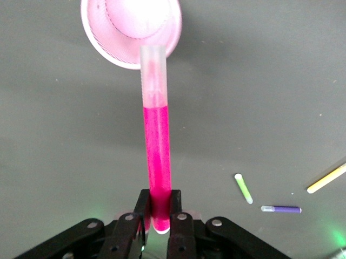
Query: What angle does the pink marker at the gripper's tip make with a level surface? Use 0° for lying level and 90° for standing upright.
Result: 20 degrees
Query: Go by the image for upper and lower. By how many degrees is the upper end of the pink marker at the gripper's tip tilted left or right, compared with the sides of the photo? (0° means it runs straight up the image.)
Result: left by 3 degrees
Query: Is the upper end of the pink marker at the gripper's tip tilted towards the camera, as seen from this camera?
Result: yes
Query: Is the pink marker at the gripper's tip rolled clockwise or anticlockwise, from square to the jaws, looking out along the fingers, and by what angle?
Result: 0 degrees
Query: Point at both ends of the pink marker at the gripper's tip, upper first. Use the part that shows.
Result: <152, 45> and <162, 233>
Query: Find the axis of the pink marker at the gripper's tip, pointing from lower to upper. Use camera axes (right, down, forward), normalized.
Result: (-0.03, -0.95, -0.31)
